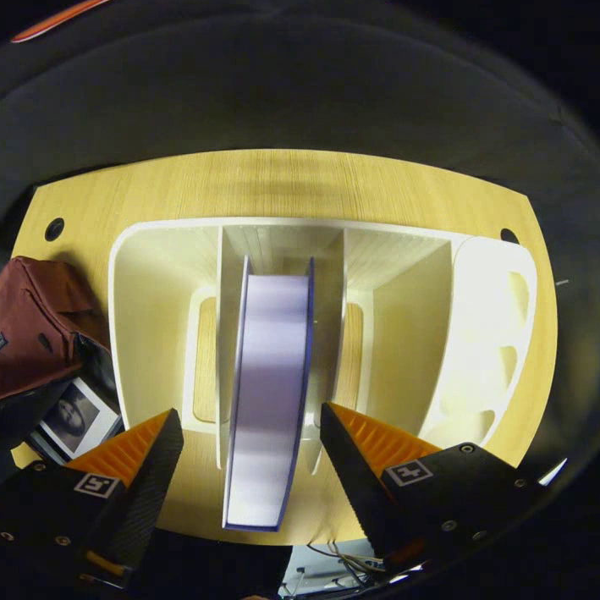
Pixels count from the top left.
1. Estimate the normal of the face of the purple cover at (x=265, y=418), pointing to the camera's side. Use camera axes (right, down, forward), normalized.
x=0.07, y=-0.17, z=-0.98
